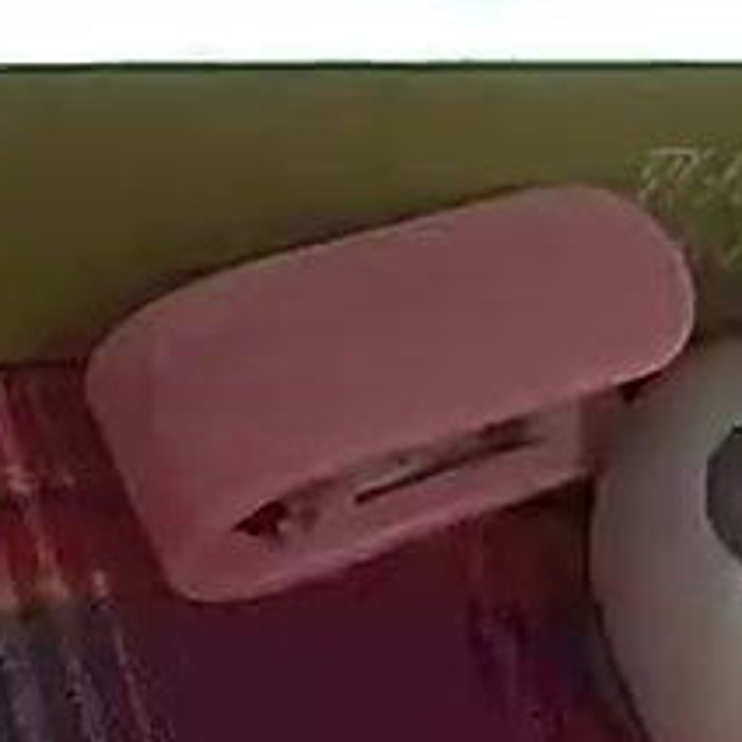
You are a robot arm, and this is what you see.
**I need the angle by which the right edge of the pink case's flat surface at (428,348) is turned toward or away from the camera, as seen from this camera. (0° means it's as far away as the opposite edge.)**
Away by 22°.

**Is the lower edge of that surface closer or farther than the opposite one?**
Closer.

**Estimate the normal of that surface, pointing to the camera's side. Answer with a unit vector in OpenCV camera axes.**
[0.31, -0.45, -0.84]

